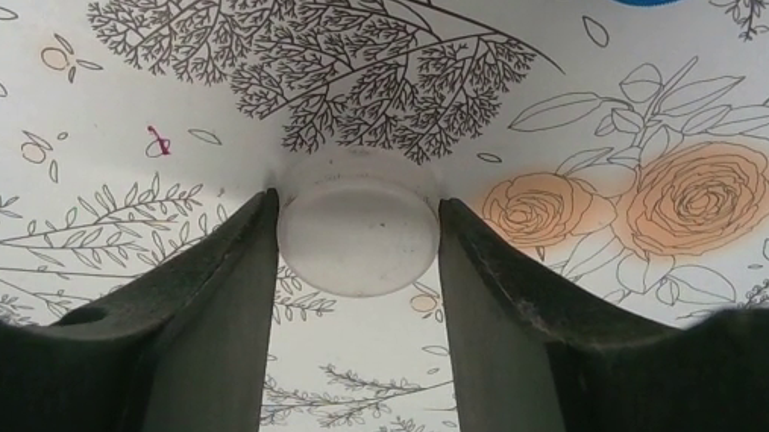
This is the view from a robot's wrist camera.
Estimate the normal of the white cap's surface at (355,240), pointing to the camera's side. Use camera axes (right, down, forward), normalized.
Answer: x=0.04, y=0.64, z=-0.77
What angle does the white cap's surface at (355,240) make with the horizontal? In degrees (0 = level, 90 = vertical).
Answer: 4°
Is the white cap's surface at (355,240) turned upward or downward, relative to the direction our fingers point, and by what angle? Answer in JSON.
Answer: {"direction": "up", "degrees": 18}
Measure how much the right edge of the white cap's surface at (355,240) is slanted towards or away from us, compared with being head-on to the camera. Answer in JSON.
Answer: {"direction": "none", "degrees": 0}
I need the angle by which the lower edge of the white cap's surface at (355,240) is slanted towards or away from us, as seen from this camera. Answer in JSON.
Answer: {"direction": "away", "degrees": 42}
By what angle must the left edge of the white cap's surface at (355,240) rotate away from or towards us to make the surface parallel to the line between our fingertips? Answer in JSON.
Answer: {"turn": "away", "degrees": 1}
